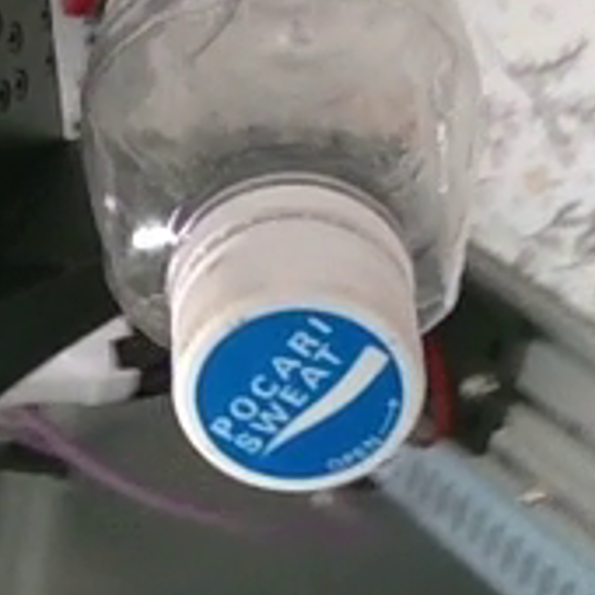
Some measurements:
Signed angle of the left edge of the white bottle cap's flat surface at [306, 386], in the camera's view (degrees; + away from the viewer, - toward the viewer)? -2
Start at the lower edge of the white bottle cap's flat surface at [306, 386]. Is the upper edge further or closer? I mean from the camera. closer
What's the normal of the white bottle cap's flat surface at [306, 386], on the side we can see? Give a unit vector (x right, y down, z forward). (0.02, 0.52, -0.86)
